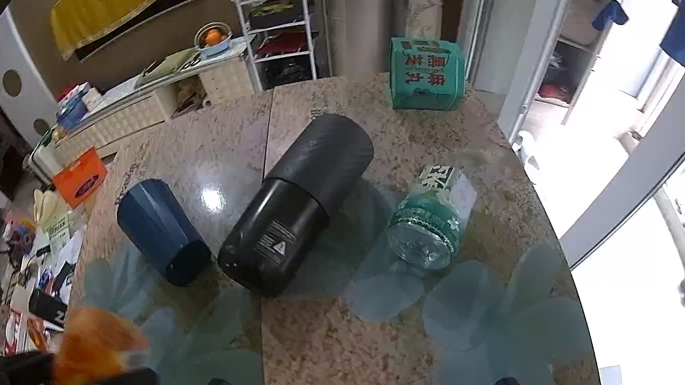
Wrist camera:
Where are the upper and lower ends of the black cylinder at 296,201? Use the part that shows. 352,121 and 245,286
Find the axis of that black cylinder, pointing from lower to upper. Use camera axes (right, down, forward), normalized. [0.45, -0.76, 0.47]
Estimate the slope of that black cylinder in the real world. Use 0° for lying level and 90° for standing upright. 5°
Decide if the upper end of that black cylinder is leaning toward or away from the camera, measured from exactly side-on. Away from the camera
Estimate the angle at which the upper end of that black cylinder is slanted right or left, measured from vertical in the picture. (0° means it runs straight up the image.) 33° right
